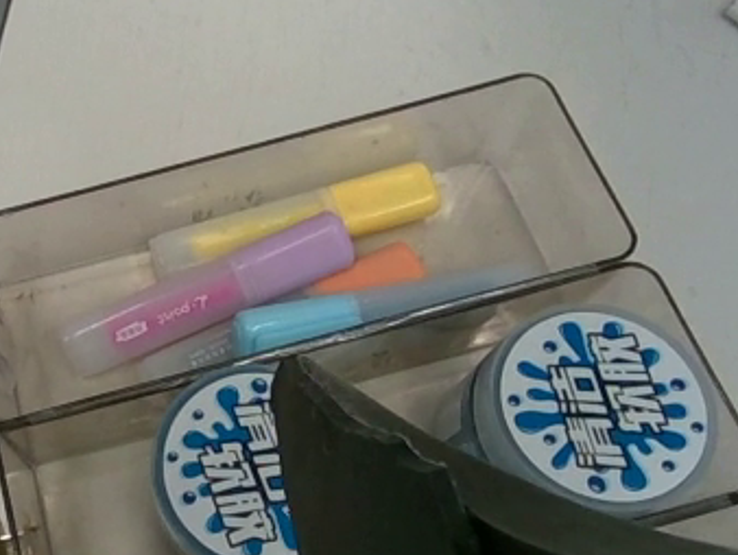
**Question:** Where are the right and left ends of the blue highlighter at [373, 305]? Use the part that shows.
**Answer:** [528, 271] and [231, 337]

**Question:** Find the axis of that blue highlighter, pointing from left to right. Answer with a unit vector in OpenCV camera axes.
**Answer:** x=0.88, y=-0.20, z=0.43

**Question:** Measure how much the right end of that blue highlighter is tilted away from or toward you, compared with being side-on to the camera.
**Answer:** away by 26 deg

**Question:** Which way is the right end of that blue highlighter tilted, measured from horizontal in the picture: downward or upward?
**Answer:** up

